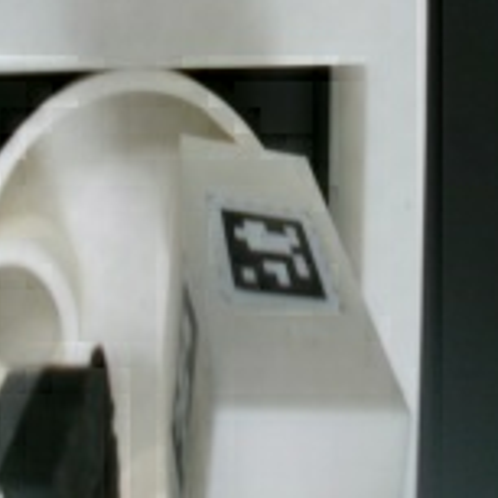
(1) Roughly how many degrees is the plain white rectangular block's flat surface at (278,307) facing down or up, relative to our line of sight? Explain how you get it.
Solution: Normal (right, down, forward): (0.14, -0.89, -0.44)
Result: 60 degrees up
